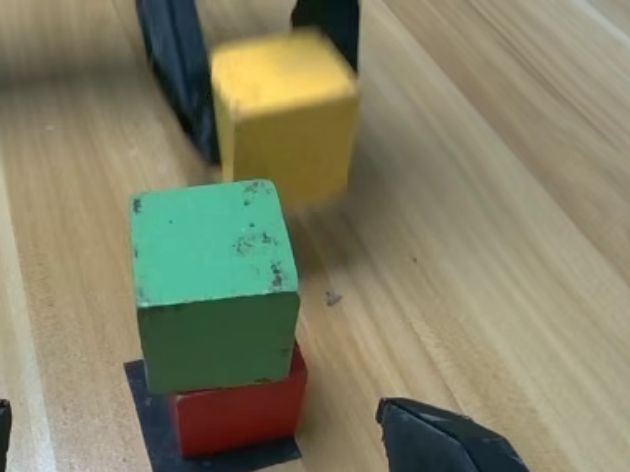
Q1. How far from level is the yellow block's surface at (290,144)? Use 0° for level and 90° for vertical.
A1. 88°

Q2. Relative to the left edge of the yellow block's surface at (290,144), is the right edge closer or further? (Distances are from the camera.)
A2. further

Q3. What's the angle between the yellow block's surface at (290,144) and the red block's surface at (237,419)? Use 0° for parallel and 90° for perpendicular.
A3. 1°

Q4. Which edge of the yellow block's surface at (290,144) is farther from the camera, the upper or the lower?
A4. lower

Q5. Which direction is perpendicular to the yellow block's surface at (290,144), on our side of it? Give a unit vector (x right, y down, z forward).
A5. (0.30, 0.66, -0.69)

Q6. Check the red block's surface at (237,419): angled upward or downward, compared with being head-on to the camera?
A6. down

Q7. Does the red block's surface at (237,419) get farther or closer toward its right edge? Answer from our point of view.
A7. farther

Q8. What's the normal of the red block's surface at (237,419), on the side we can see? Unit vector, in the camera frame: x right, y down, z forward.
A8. (0.31, 0.65, -0.69)

